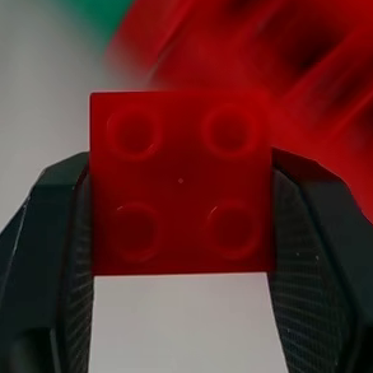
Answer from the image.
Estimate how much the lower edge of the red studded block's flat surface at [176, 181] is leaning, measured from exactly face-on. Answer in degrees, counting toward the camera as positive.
0
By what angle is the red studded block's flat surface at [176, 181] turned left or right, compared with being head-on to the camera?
3° right
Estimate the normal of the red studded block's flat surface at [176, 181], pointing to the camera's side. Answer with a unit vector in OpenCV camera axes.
(0.07, 0.01, -1.00)
